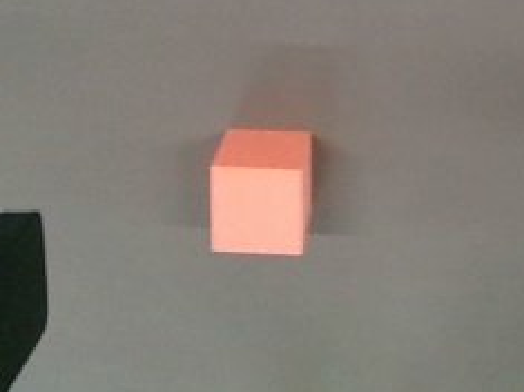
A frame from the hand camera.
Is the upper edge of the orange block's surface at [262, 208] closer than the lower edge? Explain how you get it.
Normal (right, down, forward): (-0.15, 0.44, -0.89)
Result: yes
